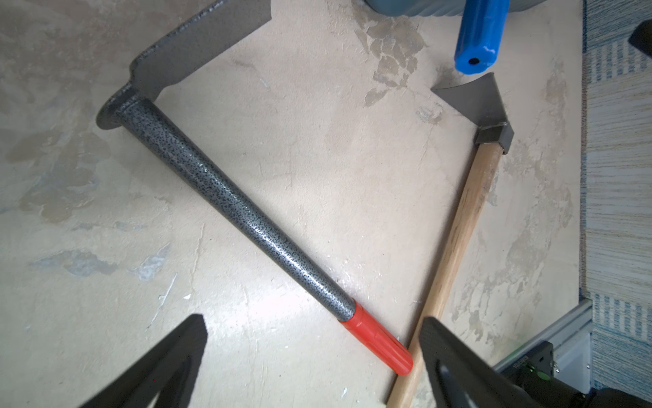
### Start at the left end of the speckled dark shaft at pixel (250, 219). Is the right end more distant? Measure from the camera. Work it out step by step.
Ends: right (352, 316); left (125, 101)
Axis, left to right (right, down, forward): [0.63, 0.68, 0.38]
Result: yes

